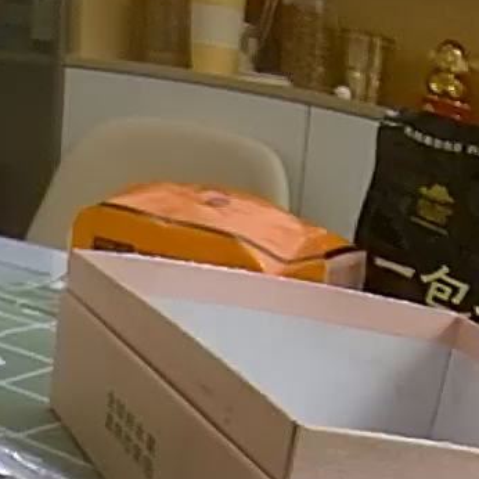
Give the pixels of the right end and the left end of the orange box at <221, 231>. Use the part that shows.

<367, 262> and <73, 208>

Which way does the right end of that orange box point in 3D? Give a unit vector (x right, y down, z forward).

x=0.97, y=0.14, z=-0.20

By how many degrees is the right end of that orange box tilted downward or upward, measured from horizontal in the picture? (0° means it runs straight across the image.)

10 degrees down

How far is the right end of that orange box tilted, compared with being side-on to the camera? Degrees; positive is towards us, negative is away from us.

13

